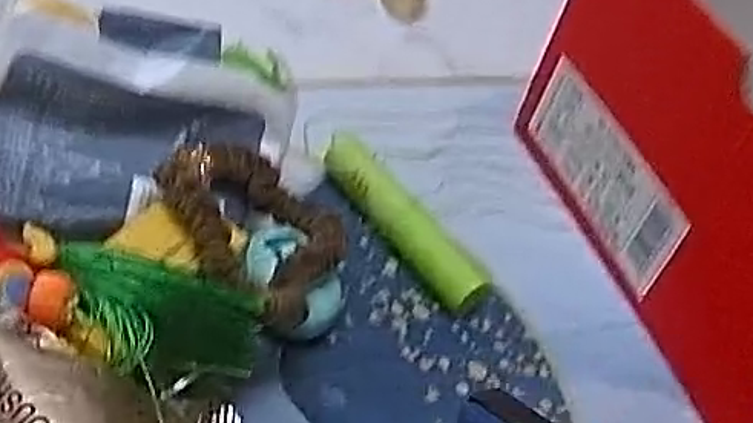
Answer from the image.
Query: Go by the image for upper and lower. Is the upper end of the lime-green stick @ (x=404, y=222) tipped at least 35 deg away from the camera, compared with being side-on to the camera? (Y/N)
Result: N
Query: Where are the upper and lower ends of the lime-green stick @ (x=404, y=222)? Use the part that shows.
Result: (x=329, y=140) and (x=477, y=304)
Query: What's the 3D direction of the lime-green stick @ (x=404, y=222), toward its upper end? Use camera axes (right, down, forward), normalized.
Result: (-0.61, -0.67, 0.43)
